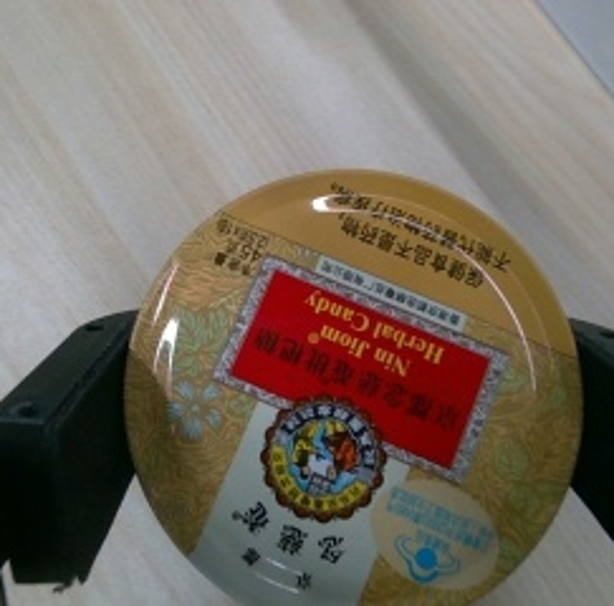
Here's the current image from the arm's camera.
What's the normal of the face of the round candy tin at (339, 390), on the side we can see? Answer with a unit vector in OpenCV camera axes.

(0.01, -0.07, -1.00)

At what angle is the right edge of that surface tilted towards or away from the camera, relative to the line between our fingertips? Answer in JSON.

{"direction": "towards", "degrees": 2}

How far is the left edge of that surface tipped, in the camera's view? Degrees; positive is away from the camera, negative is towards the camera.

-4

